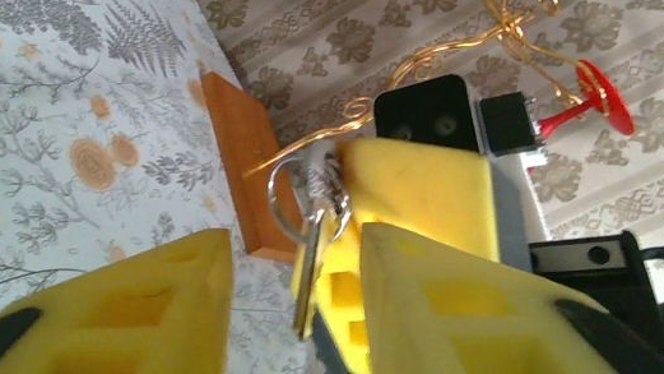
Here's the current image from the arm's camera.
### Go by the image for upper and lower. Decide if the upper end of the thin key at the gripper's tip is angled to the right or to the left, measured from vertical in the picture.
right

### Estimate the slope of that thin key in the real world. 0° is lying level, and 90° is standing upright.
40°

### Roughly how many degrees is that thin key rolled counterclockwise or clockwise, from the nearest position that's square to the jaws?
8° CW

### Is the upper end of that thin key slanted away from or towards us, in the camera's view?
towards

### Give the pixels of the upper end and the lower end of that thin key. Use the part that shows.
[323, 200] and [298, 339]

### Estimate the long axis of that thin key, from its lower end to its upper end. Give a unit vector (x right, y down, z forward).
x=0.16, y=-0.82, z=-0.56

